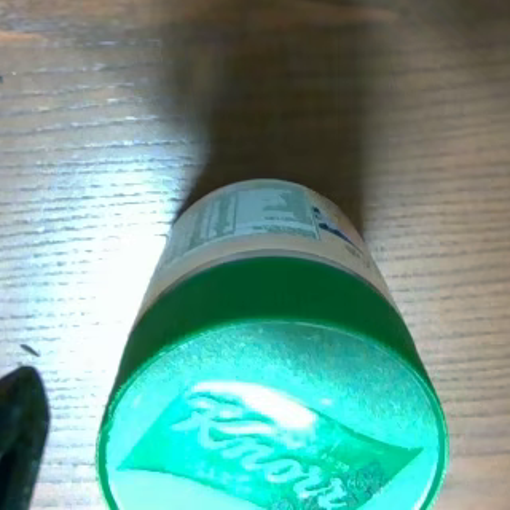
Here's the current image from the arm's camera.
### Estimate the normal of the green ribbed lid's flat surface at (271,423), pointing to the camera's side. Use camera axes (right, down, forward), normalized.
x=-0.02, y=0.36, z=-0.93

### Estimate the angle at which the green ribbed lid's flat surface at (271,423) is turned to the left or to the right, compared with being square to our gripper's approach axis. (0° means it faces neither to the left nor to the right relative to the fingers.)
2° right

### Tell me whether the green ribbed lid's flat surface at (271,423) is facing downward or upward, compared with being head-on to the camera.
Down

